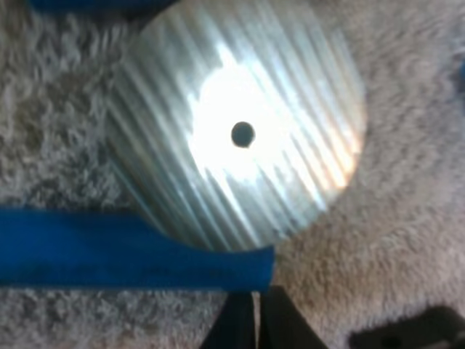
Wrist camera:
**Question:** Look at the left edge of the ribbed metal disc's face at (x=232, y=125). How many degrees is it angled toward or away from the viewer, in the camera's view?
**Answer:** toward by 10°

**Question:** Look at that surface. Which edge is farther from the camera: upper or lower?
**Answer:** lower

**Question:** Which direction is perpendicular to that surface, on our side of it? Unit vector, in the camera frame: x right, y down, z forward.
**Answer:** (0.18, 0.31, -0.93)

